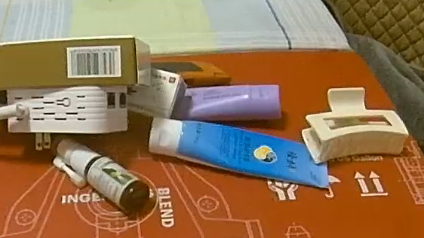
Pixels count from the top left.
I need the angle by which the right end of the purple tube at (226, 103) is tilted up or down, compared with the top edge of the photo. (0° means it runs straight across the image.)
up by 4°
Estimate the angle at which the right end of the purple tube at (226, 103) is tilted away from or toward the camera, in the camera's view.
toward by 4°
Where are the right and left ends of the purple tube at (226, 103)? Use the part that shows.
(280, 100) and (172, 107)
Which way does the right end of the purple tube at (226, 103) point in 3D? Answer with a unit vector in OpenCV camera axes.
[0.99, -0.08, -0.10]
